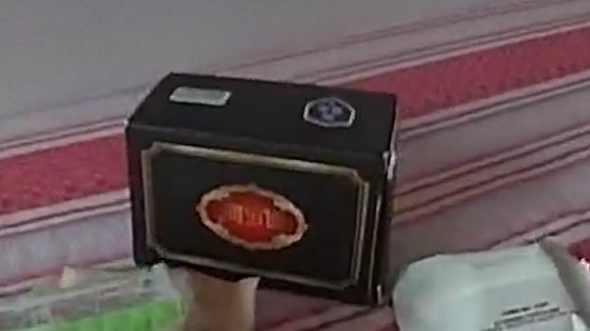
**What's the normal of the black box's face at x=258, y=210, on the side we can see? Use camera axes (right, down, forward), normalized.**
x=-0.18, y=0.43, z=-0.89

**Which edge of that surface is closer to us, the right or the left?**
the right edge

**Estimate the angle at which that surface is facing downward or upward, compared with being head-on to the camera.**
29 deg downward

